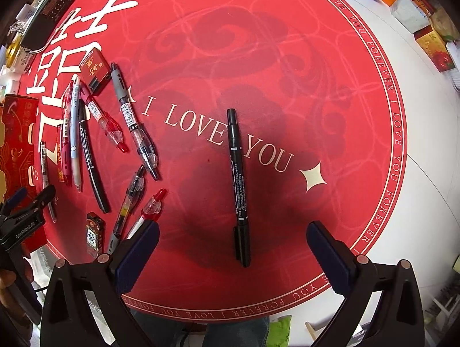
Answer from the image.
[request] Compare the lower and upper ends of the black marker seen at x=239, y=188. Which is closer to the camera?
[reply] Upper
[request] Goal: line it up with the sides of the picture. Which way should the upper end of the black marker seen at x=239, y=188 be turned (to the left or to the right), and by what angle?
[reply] Turn it right by 5°
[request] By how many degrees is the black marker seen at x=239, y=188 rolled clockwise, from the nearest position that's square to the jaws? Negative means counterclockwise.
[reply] -5
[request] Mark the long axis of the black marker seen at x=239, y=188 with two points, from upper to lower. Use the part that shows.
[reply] x=231, y=108 and x=245, y=267
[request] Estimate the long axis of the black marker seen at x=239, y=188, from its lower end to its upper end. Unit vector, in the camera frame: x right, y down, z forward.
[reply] (-0.09, -0.99, -0.13)
